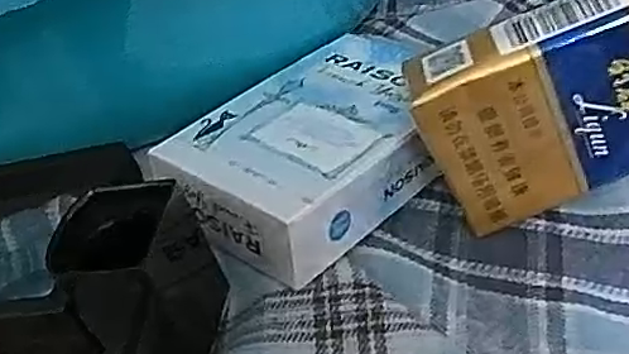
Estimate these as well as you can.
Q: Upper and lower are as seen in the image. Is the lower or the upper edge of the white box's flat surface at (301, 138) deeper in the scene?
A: The upper edge.
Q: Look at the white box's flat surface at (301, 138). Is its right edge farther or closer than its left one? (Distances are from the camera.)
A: Closer.
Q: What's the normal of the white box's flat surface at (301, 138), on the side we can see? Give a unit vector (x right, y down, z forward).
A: (-0.09, -0.80, -0.59)
